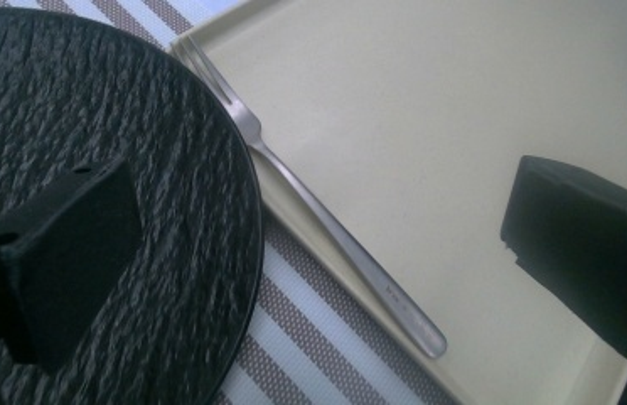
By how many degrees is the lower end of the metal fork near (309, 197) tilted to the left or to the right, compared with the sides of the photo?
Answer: 40° right.
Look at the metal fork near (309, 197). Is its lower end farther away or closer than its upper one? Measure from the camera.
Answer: Closer.
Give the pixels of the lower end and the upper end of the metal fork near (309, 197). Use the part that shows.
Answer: (440, 355) and (178, 42)
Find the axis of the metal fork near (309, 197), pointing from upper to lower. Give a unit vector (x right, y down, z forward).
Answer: x=0.63, y=0.76, z=-0.16
